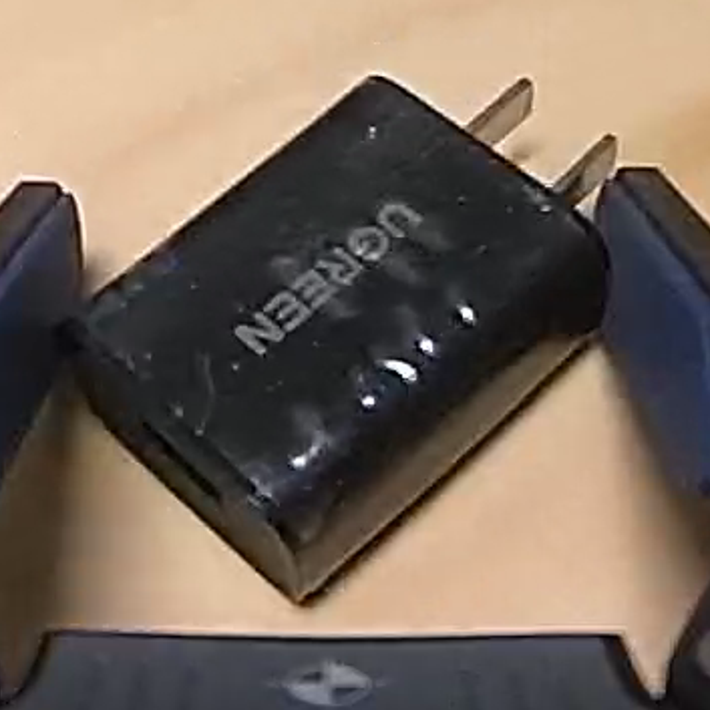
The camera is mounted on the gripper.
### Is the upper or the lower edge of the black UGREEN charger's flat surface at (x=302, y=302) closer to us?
lower

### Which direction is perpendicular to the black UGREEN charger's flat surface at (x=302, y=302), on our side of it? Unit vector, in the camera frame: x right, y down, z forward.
x=-0.04, y=-0.47, z=-0.88

